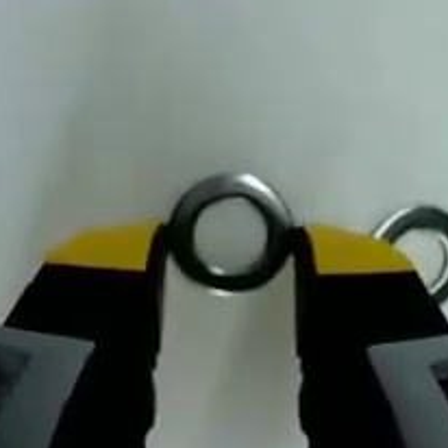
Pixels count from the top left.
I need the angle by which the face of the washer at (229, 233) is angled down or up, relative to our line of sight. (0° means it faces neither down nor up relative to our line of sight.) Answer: down by 8°
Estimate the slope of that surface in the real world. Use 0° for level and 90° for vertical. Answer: 1°
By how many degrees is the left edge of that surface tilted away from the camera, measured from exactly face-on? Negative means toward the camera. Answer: -1
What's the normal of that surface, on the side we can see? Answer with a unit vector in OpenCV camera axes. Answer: x=0.00, y=0.12, z=-0.99
